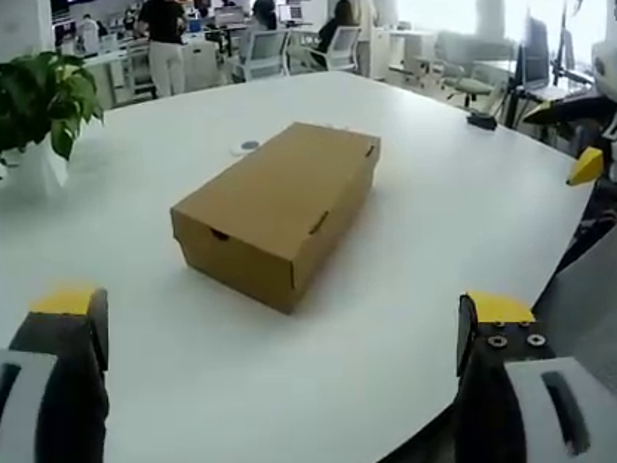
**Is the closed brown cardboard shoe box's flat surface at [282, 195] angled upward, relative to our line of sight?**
Yes

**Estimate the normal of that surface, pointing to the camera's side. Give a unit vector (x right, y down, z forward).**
x=0.01, y=-0.76, z=-0.66

